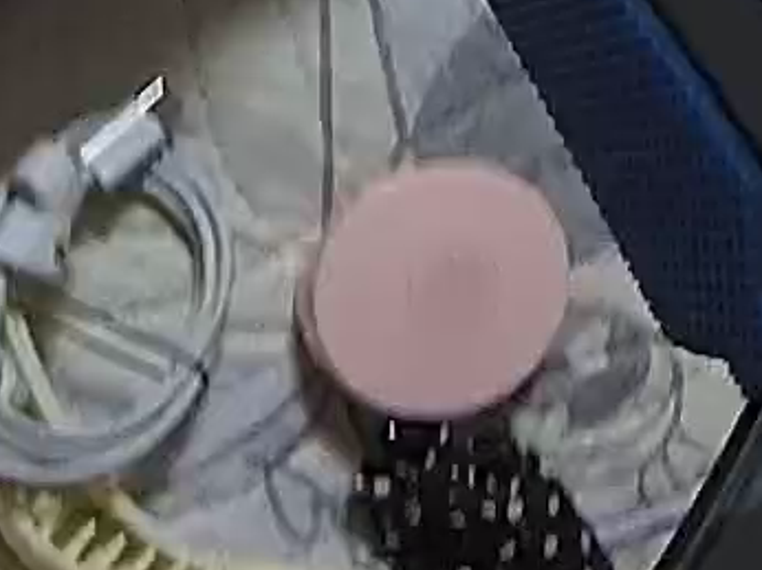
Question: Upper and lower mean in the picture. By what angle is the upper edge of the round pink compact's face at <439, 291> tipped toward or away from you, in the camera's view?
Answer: 0 degrees

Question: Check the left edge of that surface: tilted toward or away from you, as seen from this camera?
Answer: Toward

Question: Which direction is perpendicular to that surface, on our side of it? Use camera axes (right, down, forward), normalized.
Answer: (0.28, 0.00, -0.96)

